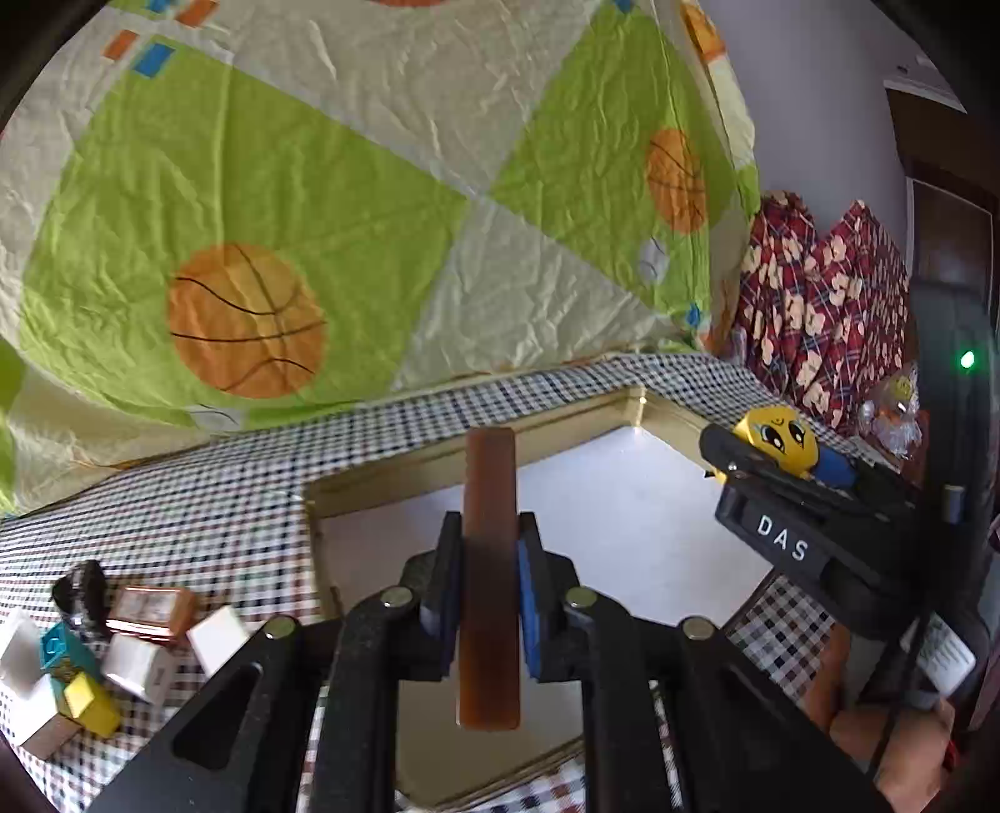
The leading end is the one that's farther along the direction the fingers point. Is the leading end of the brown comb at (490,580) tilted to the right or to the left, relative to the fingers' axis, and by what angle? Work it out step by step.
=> Ends: upper (488,428); lower (492,730)
Axis, lower to upper (right, down, forward): [-0.03, -0.75, 0.66]
Fingers: [-0.04, -0.21, 0.98]
Result: 0 degrees
